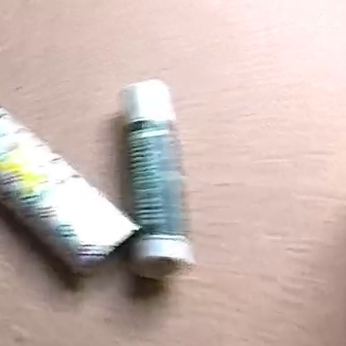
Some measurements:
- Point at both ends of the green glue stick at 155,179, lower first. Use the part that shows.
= 164,279 and 141,81
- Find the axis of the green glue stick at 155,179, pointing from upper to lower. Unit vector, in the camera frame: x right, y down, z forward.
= (0.10, 0.80, -0.59)
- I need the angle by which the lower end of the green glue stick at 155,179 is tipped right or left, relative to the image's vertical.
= right by 7°
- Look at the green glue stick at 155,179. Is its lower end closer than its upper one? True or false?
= true
